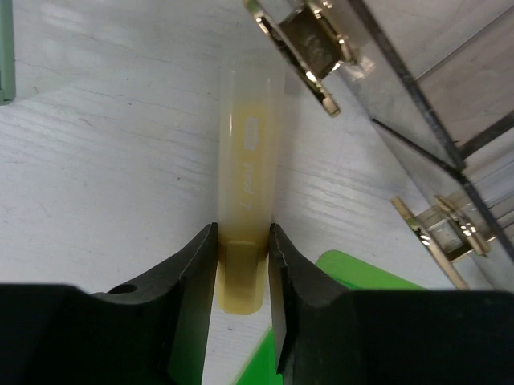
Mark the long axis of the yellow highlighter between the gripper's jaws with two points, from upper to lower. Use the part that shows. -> (249, 49) and (240, 313)
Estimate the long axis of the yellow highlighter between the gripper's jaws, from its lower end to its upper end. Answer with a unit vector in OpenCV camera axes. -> x=0.04, y=-0.95, z=-0.30
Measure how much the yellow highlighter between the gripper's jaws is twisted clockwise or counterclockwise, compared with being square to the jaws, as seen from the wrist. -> clockwise by 3 degrees
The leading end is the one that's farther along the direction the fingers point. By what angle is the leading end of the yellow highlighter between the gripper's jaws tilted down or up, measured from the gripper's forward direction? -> up by 57 degrees
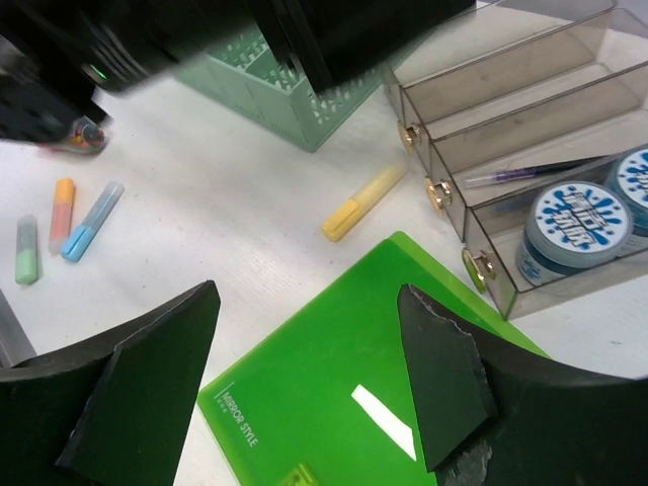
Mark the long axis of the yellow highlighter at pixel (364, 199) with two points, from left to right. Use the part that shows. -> (326, 236) and (405, 162)
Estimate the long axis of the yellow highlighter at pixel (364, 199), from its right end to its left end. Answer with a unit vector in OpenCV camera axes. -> x=-0.70, y=0.66, z=-0.27
